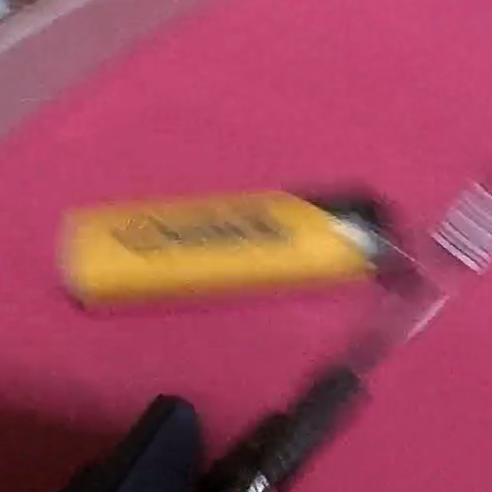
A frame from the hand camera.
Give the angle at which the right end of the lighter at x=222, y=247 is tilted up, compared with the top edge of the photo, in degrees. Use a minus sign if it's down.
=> 4
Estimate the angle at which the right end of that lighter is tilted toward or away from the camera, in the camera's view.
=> 0 degrees
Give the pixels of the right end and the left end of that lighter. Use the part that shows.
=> x=388, y=235 and x=57, y=259
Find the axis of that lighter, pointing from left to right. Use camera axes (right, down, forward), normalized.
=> (1.00, -0.07, 0.04)
